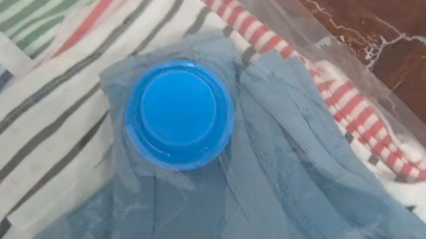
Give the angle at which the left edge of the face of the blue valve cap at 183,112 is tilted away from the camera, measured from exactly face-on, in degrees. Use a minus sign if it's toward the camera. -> 11
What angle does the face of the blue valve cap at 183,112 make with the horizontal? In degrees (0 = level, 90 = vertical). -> 14 degrees.
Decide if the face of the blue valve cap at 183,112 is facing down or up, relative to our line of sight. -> Up.
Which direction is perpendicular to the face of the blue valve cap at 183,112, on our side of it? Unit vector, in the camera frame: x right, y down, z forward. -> (-0.12, -0.24, -0.96)
